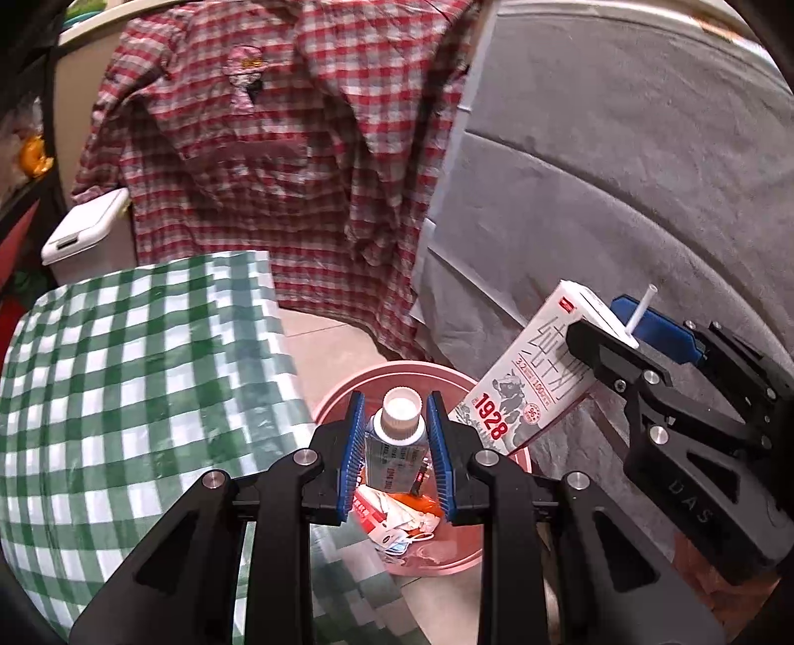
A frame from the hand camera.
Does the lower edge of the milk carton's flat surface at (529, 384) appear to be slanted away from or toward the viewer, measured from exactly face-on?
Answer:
Away.
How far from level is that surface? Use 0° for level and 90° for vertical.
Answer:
77 degrees.
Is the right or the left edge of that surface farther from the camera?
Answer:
Left.
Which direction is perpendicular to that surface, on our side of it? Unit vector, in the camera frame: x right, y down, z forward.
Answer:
[-0.80, 0.08, -0.59]
